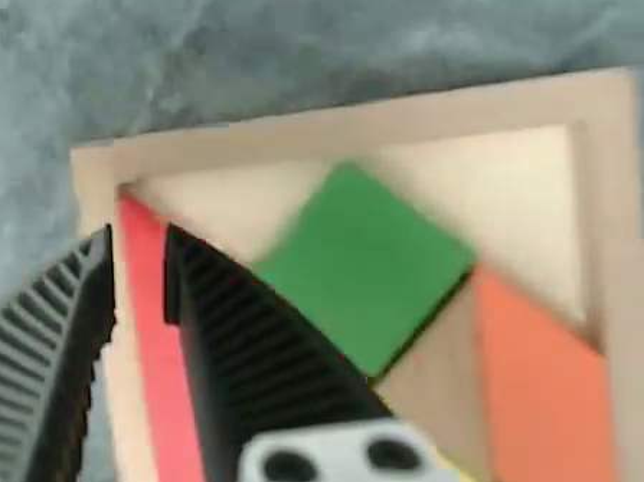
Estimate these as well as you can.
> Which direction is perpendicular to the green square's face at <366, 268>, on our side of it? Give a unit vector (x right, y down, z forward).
(0.05, 0.14, -0.99)
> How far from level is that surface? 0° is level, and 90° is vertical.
3 degrees.
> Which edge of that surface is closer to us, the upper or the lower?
Upper.
